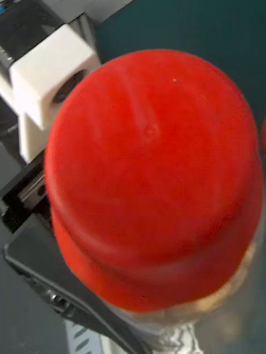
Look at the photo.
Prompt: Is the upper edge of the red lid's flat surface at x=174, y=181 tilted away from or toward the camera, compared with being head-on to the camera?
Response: away from the camera

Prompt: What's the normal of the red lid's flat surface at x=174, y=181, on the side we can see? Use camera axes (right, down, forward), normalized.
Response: x=-0.16, y=-0.30, z=-0.94

